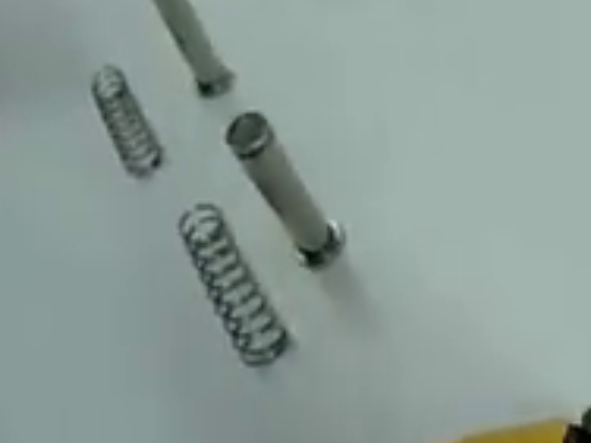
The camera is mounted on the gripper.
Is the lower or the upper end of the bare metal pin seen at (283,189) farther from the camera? the lower end
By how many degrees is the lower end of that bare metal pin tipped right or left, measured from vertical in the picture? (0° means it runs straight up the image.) 34° right
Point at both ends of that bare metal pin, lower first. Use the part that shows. (332,259) and (236,117)
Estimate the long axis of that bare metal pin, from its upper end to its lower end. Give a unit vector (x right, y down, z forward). x=0.35, y=0.48, z=0.80
